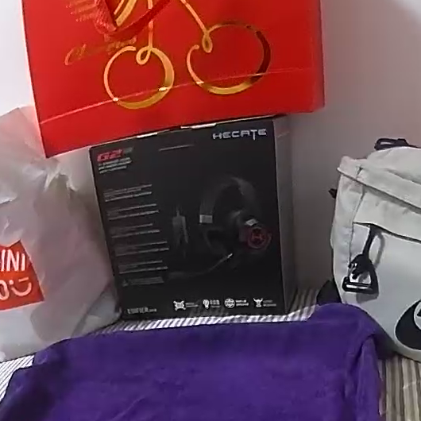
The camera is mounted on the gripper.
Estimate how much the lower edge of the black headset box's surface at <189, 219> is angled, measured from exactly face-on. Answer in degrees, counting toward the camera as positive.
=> -16
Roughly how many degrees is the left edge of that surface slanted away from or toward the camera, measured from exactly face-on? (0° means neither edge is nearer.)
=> Away from the camera by 19°.
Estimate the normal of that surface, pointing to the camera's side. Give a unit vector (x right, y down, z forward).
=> (-0.28, 0.24, -0.93)
